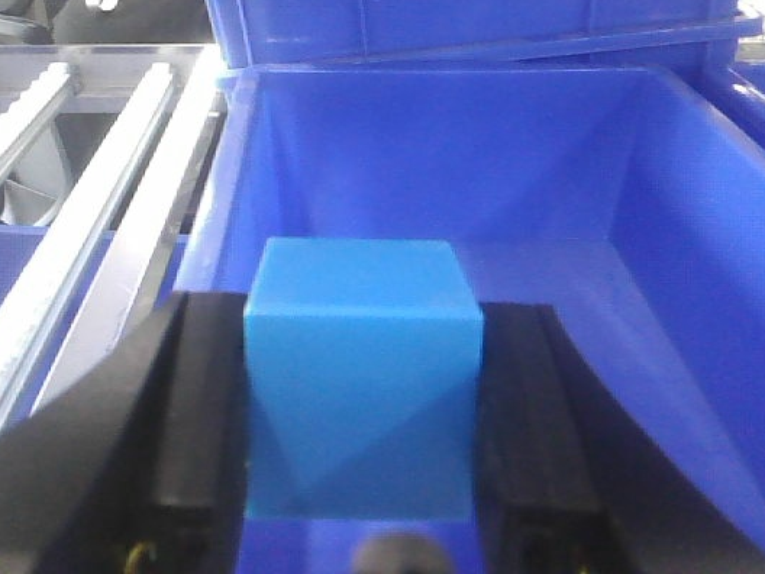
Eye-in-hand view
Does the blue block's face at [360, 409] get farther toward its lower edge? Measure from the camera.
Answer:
yep
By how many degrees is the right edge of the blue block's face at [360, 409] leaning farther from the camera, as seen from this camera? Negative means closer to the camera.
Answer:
1
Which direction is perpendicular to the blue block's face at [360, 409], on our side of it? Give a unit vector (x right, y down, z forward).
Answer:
x=0.04, y=0.43, z=-0.90
